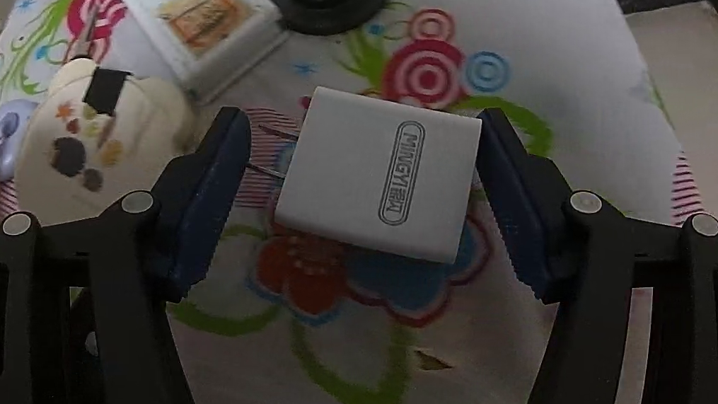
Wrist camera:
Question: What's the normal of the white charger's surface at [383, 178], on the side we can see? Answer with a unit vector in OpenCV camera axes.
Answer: [-0.07, -0.18, -0.98]

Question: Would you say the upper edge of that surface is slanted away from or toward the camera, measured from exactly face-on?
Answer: away from the camera

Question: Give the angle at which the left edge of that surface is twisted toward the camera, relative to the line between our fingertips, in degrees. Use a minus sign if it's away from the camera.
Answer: -4

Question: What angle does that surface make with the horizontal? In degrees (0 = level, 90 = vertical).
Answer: 7 deg

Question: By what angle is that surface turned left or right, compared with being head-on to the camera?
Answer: left by 1 deg

